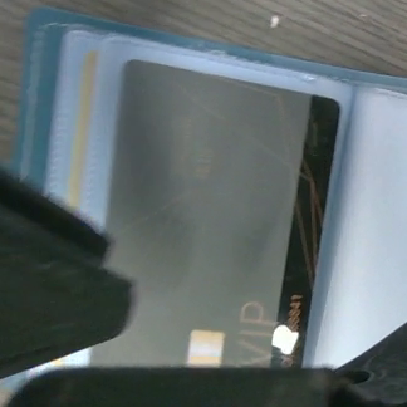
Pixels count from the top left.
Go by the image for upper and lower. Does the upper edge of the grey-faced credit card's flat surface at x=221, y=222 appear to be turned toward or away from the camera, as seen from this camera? Toward.
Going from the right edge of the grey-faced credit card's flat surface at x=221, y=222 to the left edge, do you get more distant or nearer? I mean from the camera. More distant.
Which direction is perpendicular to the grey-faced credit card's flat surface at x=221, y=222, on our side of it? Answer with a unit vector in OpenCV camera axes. x=-0.26, y=0.10, z=-0.96
